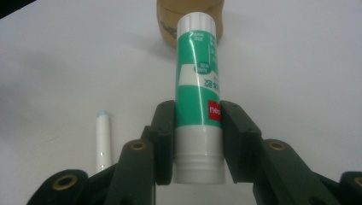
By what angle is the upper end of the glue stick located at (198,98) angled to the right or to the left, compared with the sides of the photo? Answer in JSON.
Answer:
{"direction": "left", "degrees": 2}
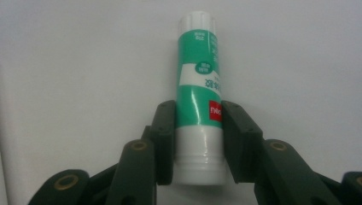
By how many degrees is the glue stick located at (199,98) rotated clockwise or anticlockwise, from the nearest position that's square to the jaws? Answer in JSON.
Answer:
{"direction": "clockwise", "degrees": 1}
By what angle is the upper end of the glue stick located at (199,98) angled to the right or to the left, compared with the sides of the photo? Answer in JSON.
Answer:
{"direction": "none", "degrees": 0}
